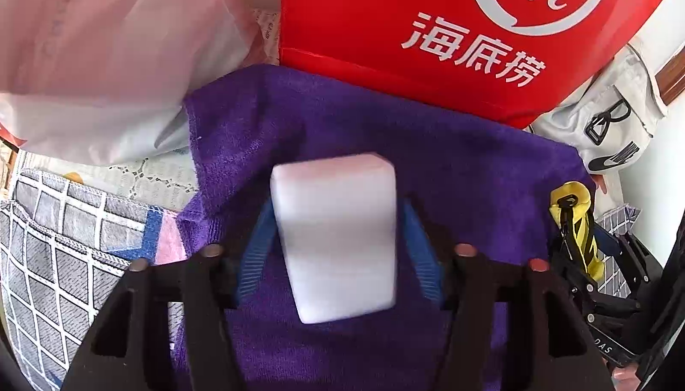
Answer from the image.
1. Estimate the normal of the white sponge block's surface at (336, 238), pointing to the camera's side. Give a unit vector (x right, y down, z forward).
(0.17, 0.25, -0.95)
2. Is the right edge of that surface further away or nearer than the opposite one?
Further away.
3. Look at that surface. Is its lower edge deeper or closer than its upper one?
Deeper.
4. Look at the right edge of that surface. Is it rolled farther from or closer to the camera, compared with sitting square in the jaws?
Farther from the camera.
